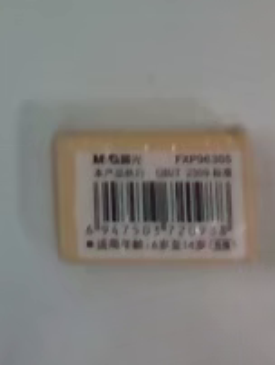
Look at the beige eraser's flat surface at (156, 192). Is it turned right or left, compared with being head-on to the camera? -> Right.
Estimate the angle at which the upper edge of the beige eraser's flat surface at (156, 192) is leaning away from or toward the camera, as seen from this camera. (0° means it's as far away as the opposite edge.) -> Toward the camera by 4°.
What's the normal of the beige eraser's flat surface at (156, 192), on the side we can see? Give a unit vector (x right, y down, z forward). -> (0.15, 0.05, -0.99)
